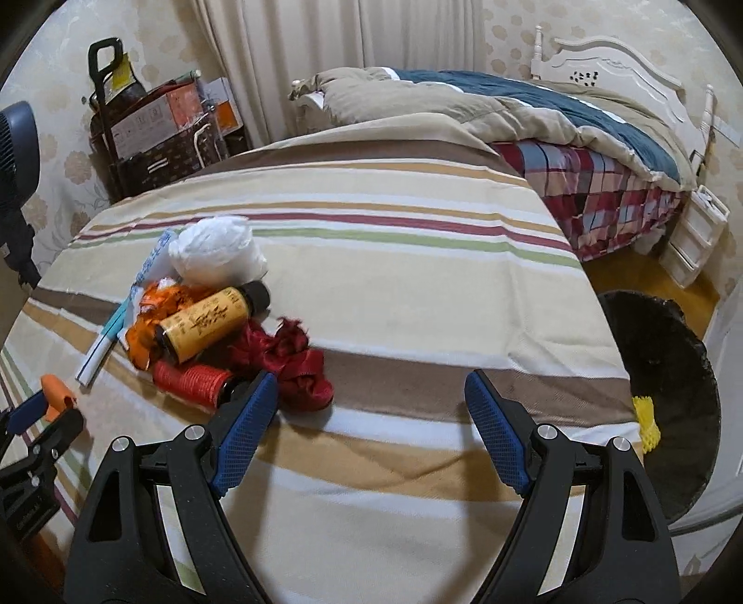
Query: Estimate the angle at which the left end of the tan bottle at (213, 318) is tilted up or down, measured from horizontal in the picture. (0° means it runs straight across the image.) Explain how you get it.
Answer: Ends: left (161, 349); right (267, 289)
Result: Down by 30°
